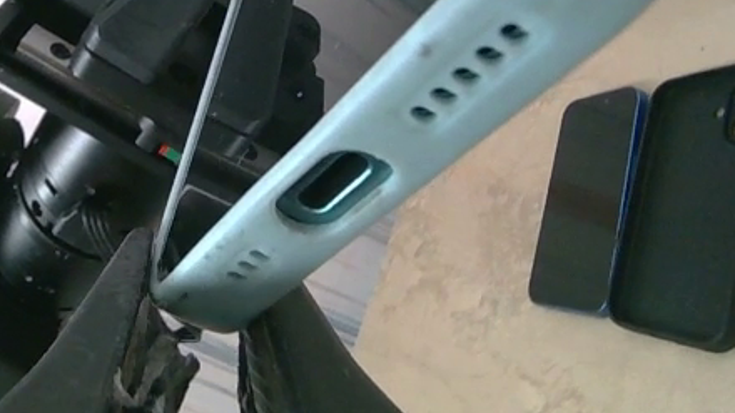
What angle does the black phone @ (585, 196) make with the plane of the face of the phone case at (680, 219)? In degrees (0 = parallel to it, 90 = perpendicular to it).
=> 1°
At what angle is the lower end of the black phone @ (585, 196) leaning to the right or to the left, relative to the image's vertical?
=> 11° left
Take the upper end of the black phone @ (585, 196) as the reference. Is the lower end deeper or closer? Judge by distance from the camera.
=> Closer
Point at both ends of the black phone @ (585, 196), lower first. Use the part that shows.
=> (561, 312) and (608, 83)
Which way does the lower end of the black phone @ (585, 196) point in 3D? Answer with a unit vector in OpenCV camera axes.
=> (-0.31, 0.94, -0.14)
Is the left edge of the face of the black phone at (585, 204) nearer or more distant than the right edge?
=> More distant
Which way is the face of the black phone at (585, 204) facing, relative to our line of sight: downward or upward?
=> Up
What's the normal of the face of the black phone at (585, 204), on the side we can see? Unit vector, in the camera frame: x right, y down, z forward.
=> (-0.87, -0.33, -0.36)
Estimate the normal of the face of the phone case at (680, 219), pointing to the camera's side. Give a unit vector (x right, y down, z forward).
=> (-0.86, -0.35, -0.38)
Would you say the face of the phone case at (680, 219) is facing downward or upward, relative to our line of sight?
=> Up
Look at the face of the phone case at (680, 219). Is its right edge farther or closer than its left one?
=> Closer
